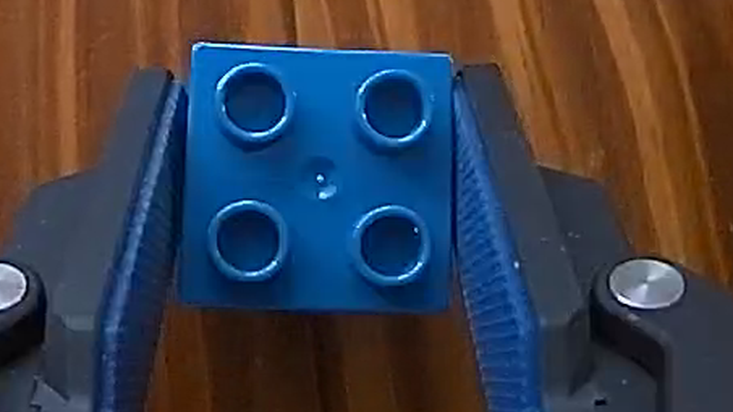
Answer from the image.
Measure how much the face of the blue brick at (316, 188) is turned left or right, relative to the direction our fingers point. 1° left
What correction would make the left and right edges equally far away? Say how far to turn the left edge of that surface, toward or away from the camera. turn it 1° away from the camera
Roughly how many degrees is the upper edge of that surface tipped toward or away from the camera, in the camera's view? 1° away
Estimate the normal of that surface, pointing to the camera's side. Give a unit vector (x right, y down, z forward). (0.06, -0.01, -1.00)
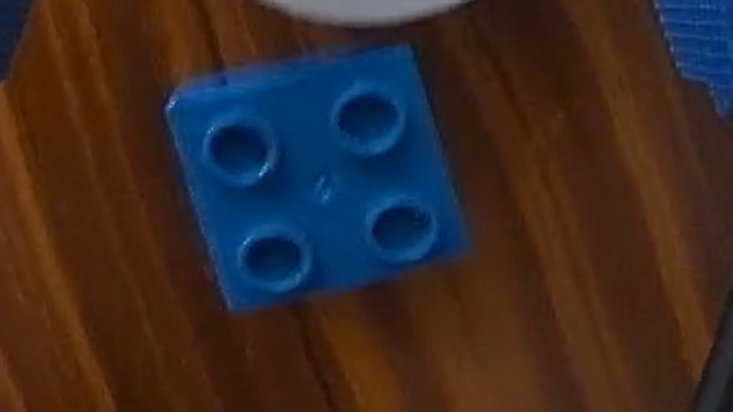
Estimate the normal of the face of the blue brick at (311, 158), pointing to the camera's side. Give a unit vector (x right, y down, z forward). (0.05, 0.22, -0.97)
